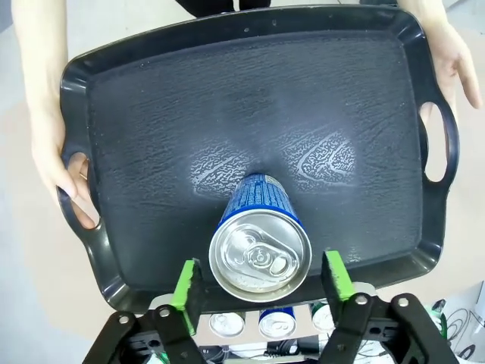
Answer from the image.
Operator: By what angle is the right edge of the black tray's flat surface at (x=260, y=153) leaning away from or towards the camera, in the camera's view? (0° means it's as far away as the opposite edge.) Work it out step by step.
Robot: Normal (right, down, forward): x=-0.06, y=0.21, z=-0.98
Result: 0°
